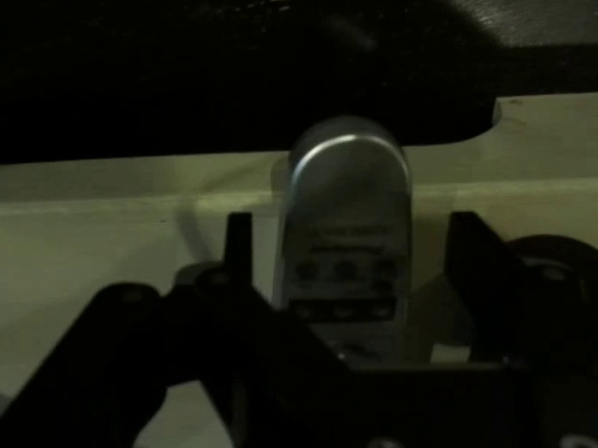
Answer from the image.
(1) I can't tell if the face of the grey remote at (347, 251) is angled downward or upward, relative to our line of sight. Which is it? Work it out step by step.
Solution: Normal (right, down, forward): x=0.08, y=0.48, z=-0.88
Result: downward
